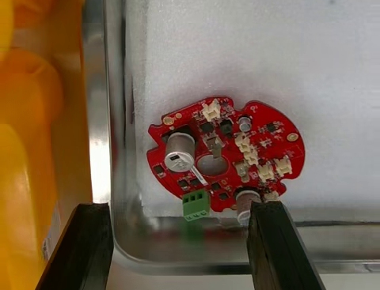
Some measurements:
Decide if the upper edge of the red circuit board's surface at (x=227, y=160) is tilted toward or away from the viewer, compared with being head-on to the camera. toward
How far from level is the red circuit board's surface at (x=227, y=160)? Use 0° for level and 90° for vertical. 10 degrees
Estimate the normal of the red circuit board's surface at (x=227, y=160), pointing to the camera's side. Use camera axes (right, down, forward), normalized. x=-0.04, y=0.70, z=-0.71
